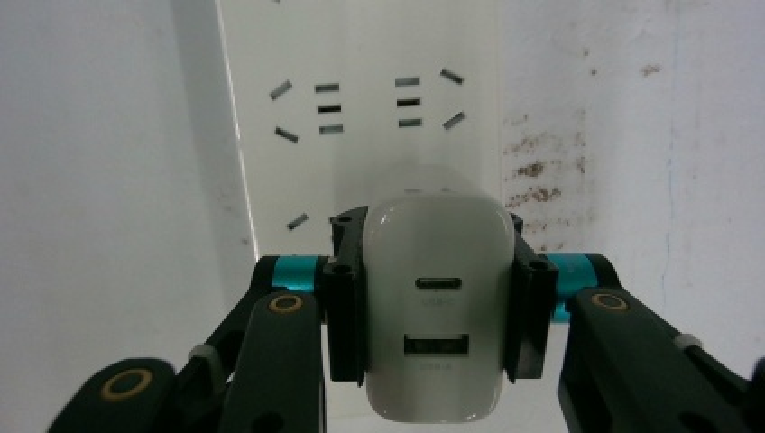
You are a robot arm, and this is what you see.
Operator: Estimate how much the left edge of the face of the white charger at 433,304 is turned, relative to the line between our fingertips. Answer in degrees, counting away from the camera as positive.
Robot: 1
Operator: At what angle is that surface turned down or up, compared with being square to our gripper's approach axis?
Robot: 5° up
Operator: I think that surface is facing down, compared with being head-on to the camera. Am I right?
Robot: yes
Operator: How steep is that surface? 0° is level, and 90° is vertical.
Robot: 4°
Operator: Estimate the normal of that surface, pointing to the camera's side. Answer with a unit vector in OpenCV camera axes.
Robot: [-0.01, 0.21, -0.98]
